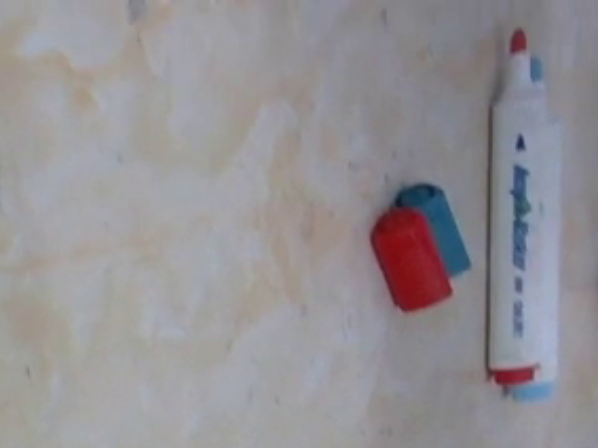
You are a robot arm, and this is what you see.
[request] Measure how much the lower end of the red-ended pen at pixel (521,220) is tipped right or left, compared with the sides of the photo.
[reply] 0 degrees
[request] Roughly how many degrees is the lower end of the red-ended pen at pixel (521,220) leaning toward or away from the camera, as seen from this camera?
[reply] away from the camera by 8 degrees
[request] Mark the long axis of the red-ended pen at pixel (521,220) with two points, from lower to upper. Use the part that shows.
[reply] (521,399) and (524,28)
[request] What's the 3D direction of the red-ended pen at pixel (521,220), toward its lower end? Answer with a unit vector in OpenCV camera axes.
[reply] (0.13, 0.99, 0.11)
